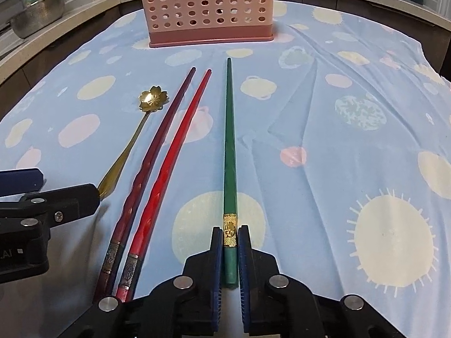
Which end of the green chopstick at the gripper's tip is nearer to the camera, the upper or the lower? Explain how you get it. Ends: upper (229, 57); lower (230, 287)
Axis, lower to upper (right, down, forward): (0.01, -0.75, 0.66)
Result: lower
